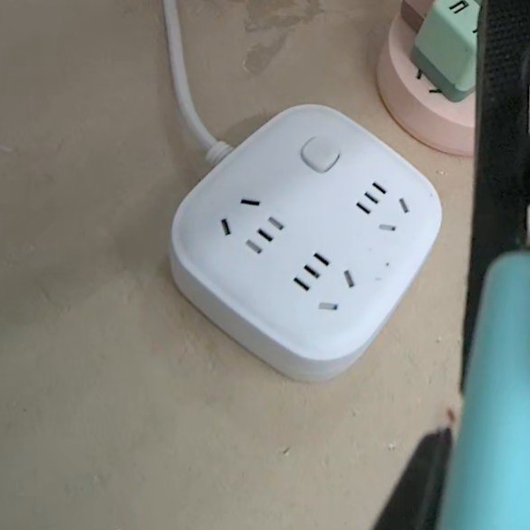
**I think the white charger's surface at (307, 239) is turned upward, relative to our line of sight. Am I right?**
yes

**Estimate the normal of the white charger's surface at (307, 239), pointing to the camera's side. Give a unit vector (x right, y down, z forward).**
(0.08, -0.39, -0.92)

